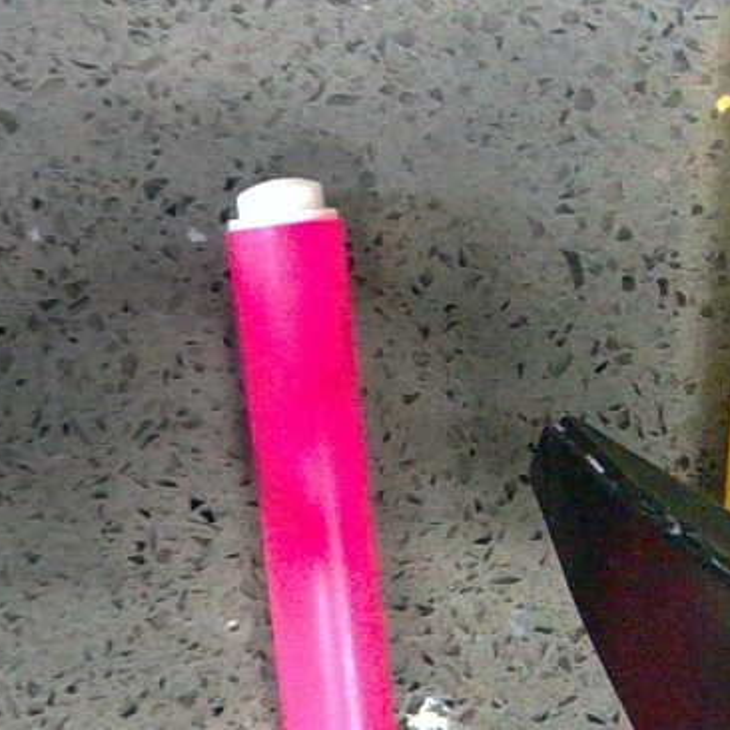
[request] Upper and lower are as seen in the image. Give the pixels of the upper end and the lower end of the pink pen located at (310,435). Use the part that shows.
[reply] (284,180) and (338,729)
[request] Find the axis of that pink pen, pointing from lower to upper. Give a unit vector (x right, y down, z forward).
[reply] [-0.08, -0.98, -0.19]
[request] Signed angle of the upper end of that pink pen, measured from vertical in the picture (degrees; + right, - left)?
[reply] -6
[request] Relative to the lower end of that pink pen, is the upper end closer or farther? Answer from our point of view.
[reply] Closer.
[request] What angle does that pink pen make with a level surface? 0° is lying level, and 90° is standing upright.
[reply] 2°.
